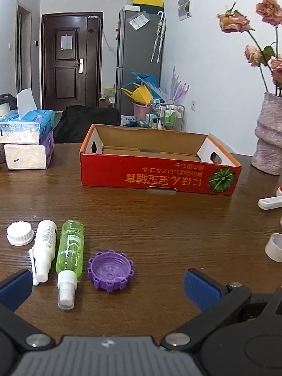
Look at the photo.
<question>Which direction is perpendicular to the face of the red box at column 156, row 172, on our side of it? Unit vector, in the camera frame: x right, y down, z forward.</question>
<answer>(0.07, 0.53, -0.85)</answer>
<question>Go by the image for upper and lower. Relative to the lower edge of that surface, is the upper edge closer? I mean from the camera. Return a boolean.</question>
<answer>true</answer>
